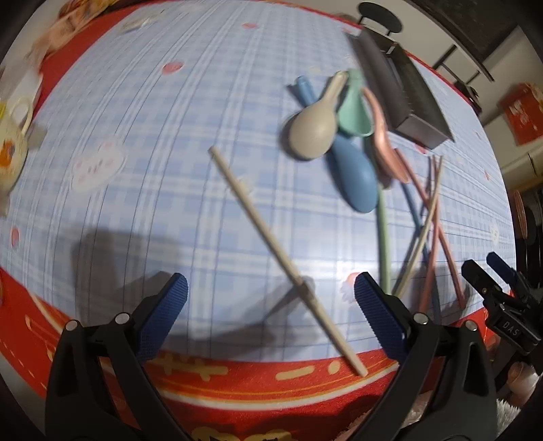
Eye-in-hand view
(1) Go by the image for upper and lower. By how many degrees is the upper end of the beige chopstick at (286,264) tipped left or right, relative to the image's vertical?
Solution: left by 34°
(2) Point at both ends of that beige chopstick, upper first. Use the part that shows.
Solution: (211,147) and (364,376)
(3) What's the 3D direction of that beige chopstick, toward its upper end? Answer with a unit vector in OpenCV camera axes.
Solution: (-0.55, -0.83, 0.11)
